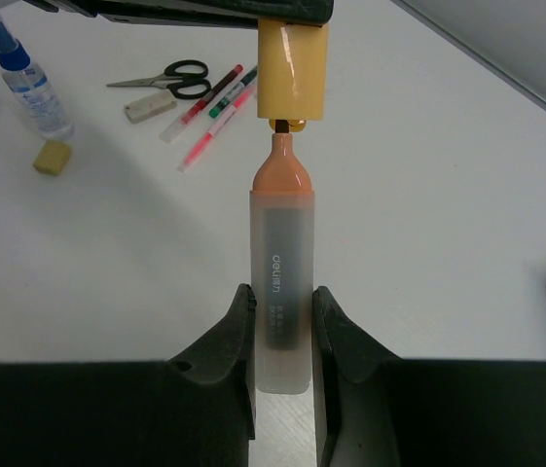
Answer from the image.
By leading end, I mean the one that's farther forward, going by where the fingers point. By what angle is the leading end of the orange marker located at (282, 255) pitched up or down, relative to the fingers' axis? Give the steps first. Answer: Ends: upper (283, 121); lower (281, 393)
Axis, lower to upper (right, down, forward): [0.00, -0.98, -0.19]
Fingers: [0.02, -0.74, 0.67]
Result: Up by 53°
